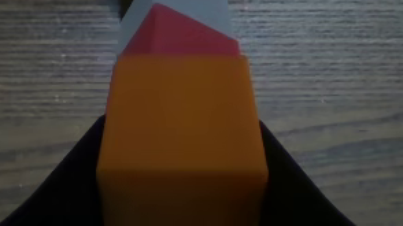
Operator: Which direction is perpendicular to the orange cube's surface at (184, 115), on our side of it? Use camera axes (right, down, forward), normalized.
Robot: (0.10, -0.54, -0.84)
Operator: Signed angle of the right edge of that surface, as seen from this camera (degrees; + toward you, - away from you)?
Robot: -5
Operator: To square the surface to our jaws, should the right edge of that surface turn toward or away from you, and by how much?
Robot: turn it 3° toward me
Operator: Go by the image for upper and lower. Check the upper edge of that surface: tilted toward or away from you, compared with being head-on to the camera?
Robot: away
